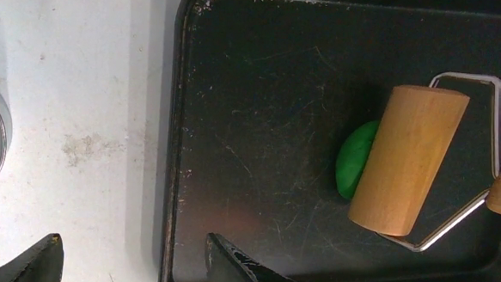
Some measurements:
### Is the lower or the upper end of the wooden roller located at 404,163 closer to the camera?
upper

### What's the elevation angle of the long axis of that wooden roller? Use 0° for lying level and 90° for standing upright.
2 degrees

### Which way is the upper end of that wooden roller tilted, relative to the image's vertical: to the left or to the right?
right

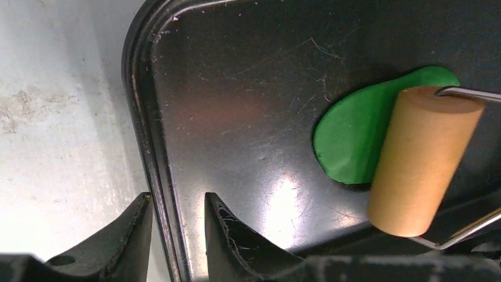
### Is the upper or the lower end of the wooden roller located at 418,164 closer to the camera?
upper

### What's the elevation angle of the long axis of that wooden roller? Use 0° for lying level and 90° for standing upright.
2 degrees

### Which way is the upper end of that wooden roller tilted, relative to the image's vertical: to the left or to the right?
right

